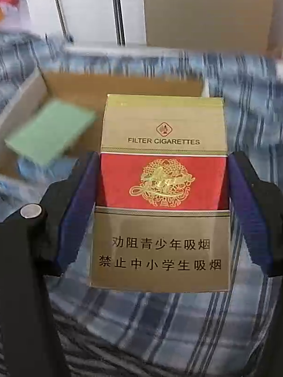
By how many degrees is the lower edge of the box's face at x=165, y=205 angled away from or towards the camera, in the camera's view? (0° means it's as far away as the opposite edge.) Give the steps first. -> Normal (right, down, forward): (-0.09, -0.09, -0.99)
Result: towards by 2 degrees
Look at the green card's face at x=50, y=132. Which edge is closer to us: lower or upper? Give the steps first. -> Normal (right, down, forward): (-0.04, -0.55, -0.83)
Result: lower
